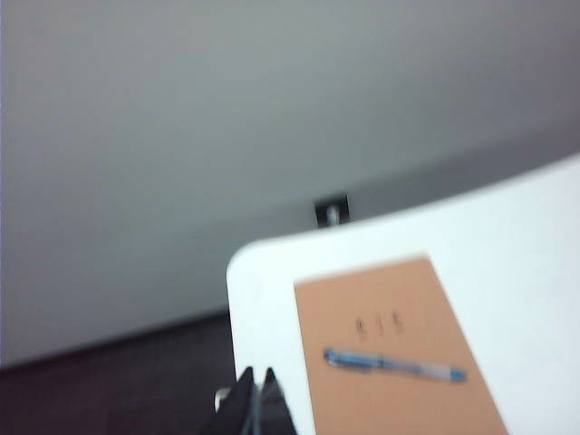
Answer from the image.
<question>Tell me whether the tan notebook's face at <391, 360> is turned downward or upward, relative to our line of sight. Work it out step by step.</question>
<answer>Normal (right, down, forward): x=-0.19, y=-0.69, z=-0.70
Result: Up</answer>
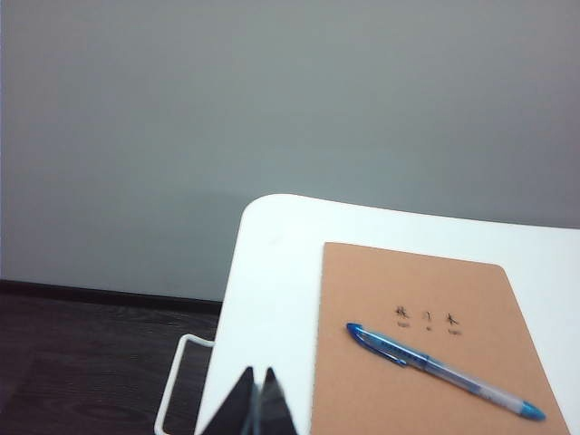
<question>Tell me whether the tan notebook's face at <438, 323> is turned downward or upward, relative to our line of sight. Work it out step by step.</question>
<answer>Normal (right, down, forward): x=0.07, y=-0.79, z=-0.61
Result: Up</answer>
